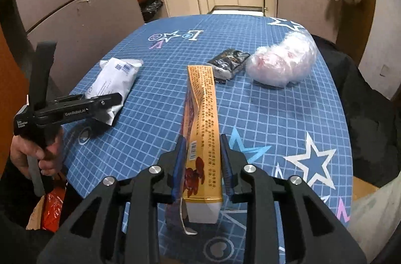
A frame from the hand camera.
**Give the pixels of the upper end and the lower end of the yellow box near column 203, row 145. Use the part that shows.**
column 205, row 65 and column 202, row 223

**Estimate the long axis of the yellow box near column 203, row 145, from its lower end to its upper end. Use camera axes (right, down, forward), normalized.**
(0.03, -0.85, 0.53)

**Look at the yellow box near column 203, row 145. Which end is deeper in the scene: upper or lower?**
the upper end

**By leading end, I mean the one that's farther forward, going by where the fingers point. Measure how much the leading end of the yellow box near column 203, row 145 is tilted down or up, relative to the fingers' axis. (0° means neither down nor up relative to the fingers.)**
up by 33°

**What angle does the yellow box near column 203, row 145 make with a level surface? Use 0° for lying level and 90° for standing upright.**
1°

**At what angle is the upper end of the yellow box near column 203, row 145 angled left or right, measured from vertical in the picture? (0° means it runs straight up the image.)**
right by 1°

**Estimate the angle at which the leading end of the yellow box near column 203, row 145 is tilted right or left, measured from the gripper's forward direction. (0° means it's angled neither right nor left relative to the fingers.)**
right by 2°

